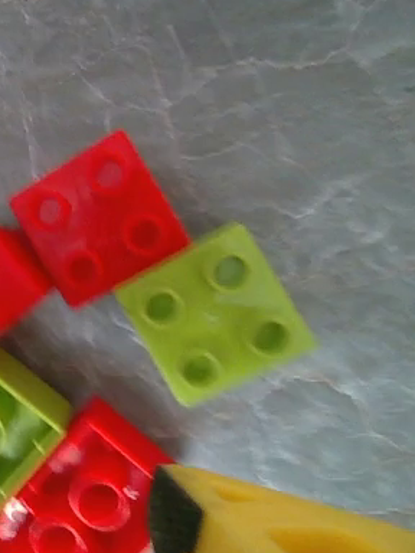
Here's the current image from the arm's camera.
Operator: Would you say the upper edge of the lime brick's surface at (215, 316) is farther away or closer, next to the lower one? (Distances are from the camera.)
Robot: Closer
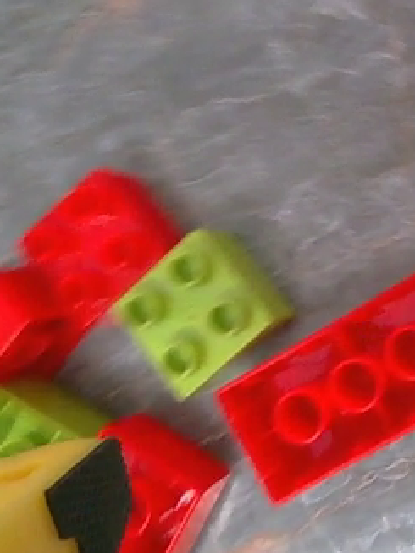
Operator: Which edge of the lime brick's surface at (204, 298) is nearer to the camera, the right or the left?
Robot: Right
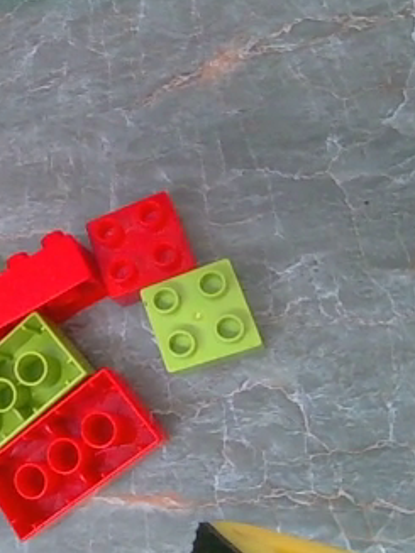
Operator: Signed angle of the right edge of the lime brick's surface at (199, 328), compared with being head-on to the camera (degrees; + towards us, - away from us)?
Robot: 8
